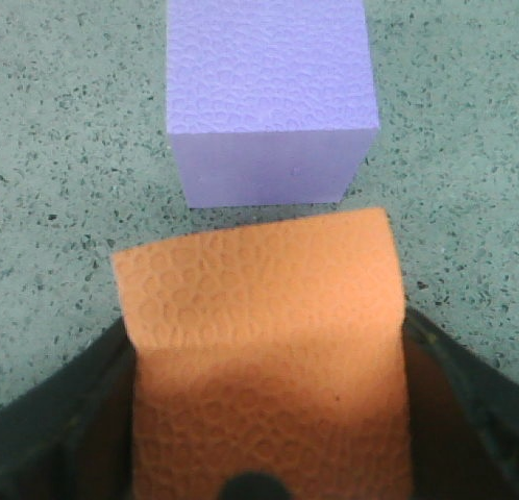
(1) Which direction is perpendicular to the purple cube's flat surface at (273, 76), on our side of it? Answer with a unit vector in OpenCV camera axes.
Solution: [0.03, -0.28, -0.96]
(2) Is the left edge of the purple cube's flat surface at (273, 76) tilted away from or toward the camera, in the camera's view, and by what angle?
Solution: toward by 4°
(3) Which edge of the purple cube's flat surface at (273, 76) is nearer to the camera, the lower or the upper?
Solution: lower
